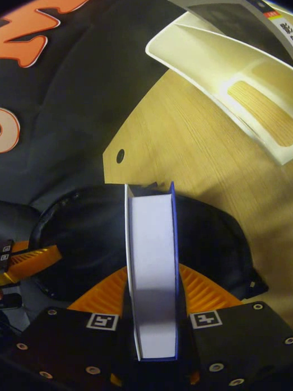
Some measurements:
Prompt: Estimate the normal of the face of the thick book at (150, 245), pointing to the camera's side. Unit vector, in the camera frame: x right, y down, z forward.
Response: x=-0.11, y=-0.27, z=-0.96

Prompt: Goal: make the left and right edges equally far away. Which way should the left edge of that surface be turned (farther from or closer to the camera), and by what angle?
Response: turn it closer to the camera by 5 degrees

